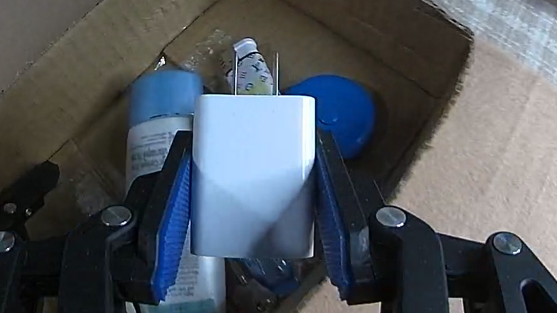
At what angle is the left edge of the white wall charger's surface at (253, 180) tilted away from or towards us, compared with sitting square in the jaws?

Away from us by 4°

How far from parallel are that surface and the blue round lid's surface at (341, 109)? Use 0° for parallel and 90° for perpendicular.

18°

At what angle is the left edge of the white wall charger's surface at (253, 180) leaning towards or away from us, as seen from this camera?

Away from us by 3°

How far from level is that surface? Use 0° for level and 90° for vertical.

18°

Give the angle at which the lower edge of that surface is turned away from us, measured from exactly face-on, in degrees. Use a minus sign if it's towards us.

4

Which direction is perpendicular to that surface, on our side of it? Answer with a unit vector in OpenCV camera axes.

x=0.00, y=0.01, z=-1.00

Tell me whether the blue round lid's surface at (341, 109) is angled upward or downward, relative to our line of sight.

Upward

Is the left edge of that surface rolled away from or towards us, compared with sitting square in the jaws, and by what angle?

Away from us by 6°

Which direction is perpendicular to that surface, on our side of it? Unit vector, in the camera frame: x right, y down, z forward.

x=-0.04, y=-0.30, z=-0.95

